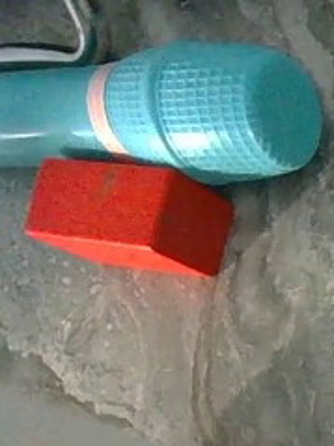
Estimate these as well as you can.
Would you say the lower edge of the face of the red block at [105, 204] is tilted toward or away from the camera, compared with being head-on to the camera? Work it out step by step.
Normal (right, down, forward): x=-0.68, y=-0.35, z=-0.64
Result: toward
